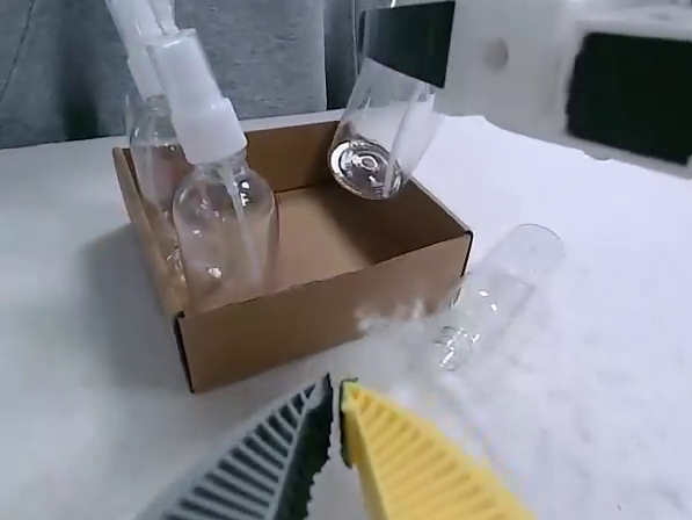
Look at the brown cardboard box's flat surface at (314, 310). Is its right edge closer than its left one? no
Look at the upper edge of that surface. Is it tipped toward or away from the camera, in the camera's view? toward
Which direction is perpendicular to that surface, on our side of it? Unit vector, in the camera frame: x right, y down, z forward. x=0.49, y=0.58, z=-0.64
